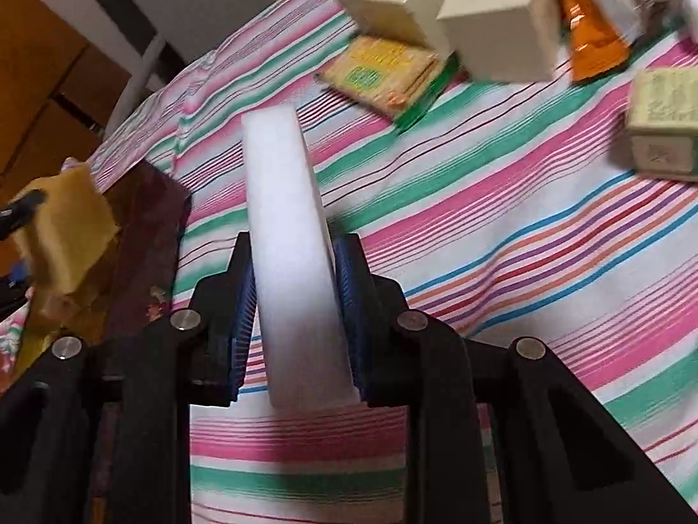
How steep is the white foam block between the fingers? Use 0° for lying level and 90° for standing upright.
7 degrees
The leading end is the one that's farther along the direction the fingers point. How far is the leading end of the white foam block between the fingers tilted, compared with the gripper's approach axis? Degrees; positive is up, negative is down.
33
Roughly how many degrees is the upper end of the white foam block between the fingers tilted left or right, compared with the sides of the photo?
8 degrees left
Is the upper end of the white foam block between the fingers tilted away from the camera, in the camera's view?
yes
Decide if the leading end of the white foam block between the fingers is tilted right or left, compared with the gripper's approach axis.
left
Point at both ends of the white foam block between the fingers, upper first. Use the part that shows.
(270, 107) and (311, 411)
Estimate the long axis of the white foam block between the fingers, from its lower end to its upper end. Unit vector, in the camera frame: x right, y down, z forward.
[-0.20, -0.90, 0.39]
